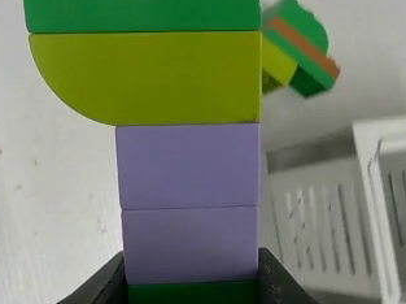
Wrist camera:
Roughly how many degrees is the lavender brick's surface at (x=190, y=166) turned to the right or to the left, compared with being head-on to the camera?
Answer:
right by 3 degrees
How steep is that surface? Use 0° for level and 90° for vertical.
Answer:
28 degrees
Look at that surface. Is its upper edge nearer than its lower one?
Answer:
yes
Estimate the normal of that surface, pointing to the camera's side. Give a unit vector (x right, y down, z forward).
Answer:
[0.07, 0.23, -0.97]
